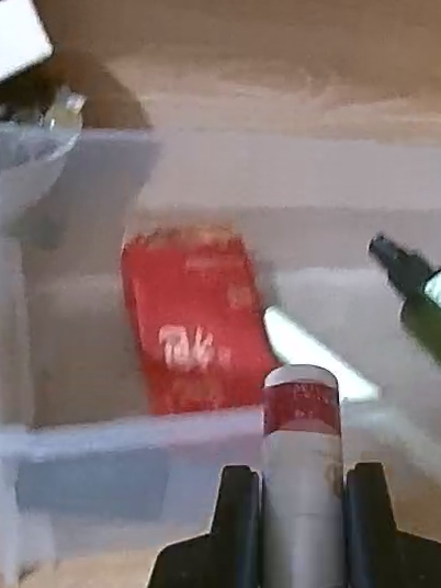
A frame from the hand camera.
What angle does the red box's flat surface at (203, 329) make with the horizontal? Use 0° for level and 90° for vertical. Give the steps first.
Normal (right, down, forward): (0.20, -0.49, -0.85)
Up: (0.16, -0.76, -0.63)
Result: 20 degrees.
